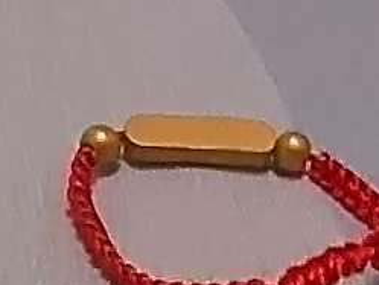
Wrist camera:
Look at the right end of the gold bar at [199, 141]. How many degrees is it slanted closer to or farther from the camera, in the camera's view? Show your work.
Ends: right [277, 145]; left [122, 139]
Axis, left to right (right, down, forward): x=0.99, y=0.03, z=0.11
Result: farther by 7 deg

